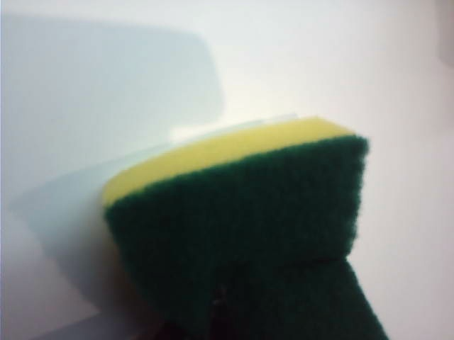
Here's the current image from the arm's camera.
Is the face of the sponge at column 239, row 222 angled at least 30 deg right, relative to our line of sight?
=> no
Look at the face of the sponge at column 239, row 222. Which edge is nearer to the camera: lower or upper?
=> upper
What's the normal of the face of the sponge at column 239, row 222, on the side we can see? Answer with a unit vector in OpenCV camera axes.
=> [0.22, 0.19, -0.96]
